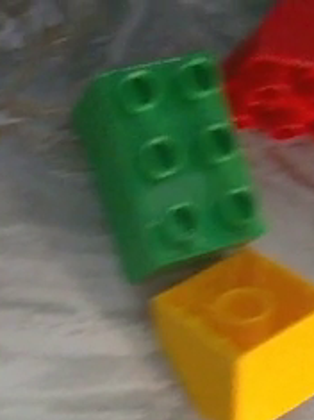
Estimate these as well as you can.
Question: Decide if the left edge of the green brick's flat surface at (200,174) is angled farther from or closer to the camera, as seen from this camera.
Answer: Closer

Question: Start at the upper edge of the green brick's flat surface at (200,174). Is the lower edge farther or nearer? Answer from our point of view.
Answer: Nearer

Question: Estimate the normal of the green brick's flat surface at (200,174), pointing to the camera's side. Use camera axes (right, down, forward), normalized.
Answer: (0.36, -0.31, -0.88)

